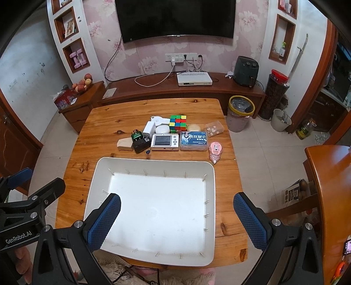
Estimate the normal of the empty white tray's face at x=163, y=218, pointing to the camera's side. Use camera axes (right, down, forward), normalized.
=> [-0.06, -0.58, -0.81]
